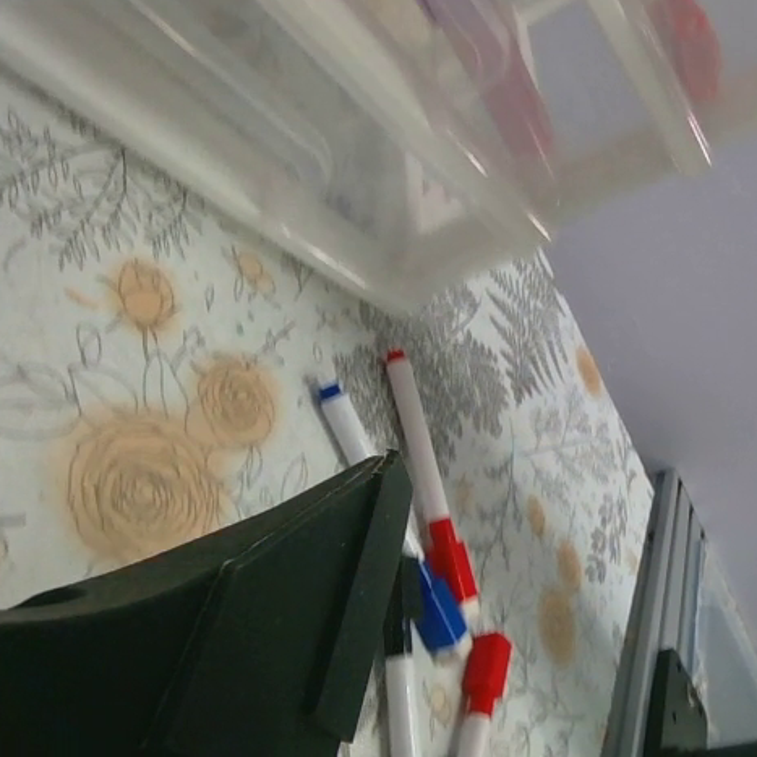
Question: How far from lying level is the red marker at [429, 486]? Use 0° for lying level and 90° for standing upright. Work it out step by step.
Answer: Ends: upper [392, 349]; lower [469, 626]
Axis, lower to upper (right, down, forward): (-0.24, -0.93, 0.29)
Up: (0.76, -0.32, -0.56)
Result: 3 deg

